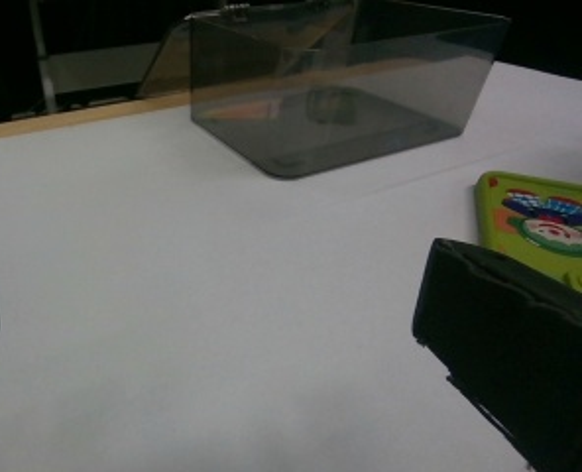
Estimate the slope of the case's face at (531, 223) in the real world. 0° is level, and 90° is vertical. 1 degree.
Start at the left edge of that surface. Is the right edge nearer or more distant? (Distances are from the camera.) More distant.
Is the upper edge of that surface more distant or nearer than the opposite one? More distant.
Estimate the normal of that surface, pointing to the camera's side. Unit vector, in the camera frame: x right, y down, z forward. [0.15, -0.81, -0.57]
